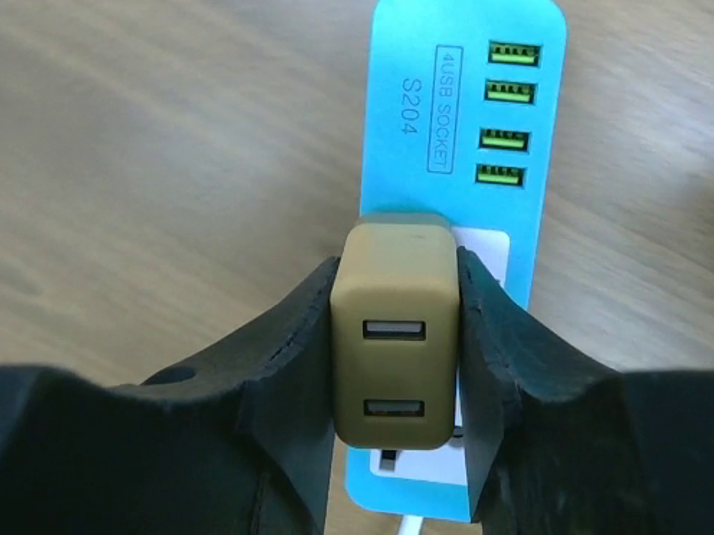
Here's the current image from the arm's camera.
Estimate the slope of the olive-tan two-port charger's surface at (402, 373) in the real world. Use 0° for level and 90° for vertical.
4 degrees.
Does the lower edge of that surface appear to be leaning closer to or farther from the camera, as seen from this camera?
Farther.
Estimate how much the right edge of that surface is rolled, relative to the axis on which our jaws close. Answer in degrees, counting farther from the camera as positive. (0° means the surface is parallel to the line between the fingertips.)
1
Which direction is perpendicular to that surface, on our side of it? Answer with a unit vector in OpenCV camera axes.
x=-0.10, y=0.35, z=-0.93
